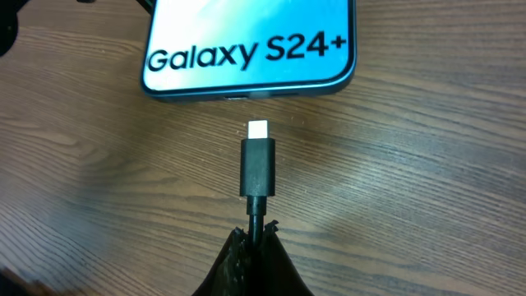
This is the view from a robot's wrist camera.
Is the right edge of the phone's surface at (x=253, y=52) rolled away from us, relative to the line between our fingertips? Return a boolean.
false

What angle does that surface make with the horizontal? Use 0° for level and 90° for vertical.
5°

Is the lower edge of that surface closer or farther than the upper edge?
closer

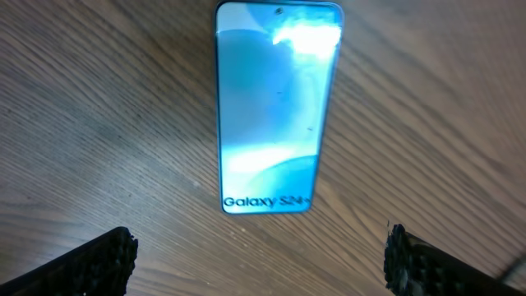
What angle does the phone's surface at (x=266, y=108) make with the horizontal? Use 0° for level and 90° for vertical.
1°

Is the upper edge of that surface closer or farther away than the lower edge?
closer

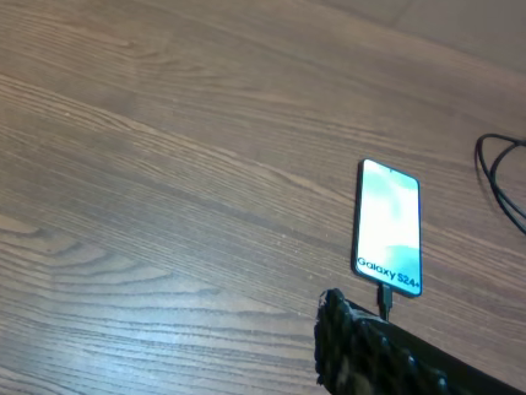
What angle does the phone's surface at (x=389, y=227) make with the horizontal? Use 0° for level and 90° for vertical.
1°

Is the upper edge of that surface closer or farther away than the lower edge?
farther away

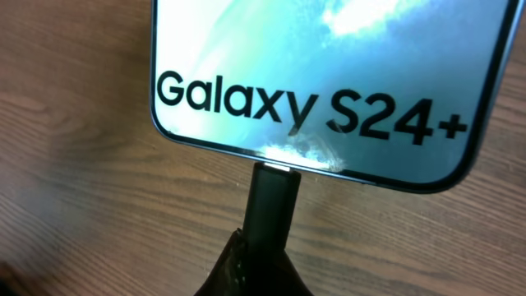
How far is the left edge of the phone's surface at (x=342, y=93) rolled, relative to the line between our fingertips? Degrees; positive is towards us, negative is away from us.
-20

